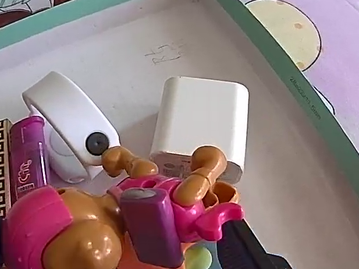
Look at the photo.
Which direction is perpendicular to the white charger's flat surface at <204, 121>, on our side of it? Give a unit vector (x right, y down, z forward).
(0.02, -0.47, -0.88)
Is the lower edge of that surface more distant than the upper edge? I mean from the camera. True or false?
False
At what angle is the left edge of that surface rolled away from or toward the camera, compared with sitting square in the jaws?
9° away
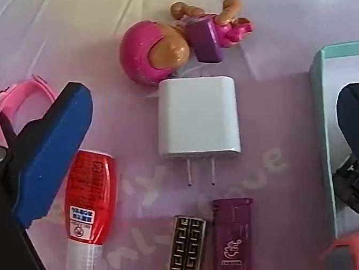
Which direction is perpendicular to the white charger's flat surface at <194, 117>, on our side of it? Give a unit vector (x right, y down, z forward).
(-0.07, -0.24, -0.97)
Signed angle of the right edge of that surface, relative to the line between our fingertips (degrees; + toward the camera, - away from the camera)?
0
